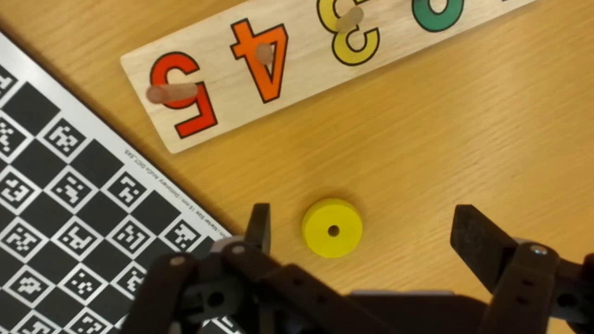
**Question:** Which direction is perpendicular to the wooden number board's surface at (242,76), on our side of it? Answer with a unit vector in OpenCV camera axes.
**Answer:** (0.08, 0.24, -0.97)

